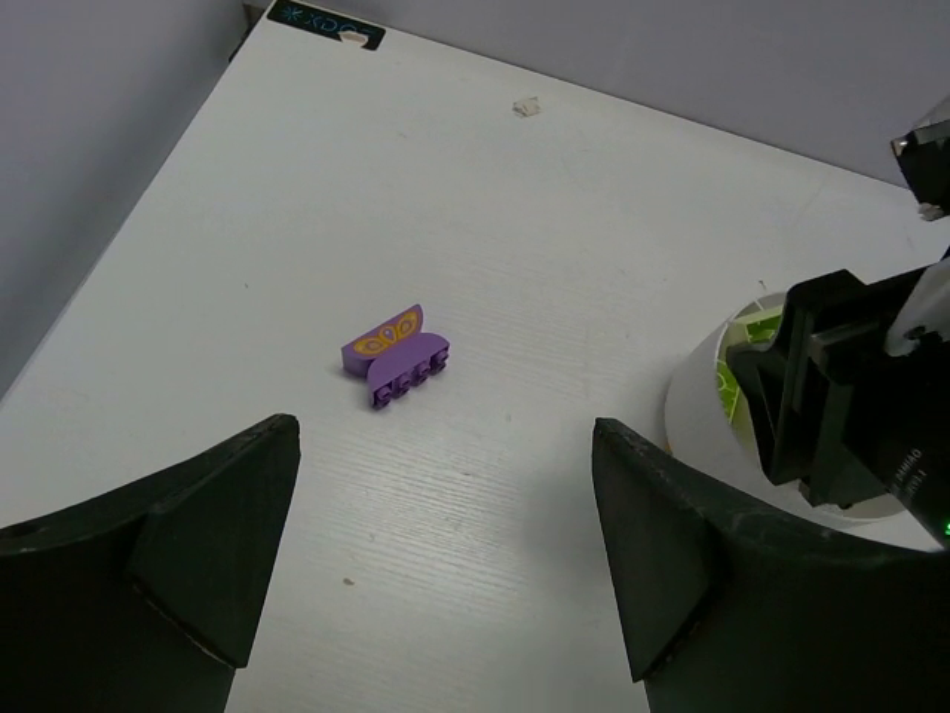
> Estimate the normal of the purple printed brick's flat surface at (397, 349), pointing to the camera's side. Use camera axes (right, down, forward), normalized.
(0.16, -0.40, -0.90)
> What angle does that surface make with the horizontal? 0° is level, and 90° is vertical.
1 degree
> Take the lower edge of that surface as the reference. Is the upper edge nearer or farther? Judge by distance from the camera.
farther
